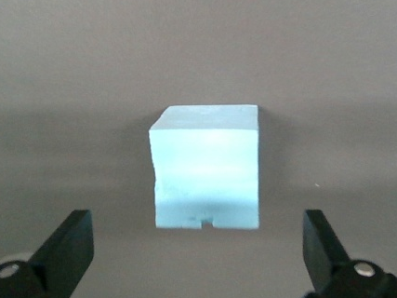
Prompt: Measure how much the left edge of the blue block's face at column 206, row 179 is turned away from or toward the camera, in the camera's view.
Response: away by 5 degrees

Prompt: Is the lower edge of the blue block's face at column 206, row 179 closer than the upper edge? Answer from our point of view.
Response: nope

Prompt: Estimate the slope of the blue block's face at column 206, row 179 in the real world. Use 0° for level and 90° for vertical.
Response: 2 degrees

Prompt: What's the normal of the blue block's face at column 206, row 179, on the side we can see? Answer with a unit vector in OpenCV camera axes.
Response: x=-0.11, y=0.30, z=-0.95

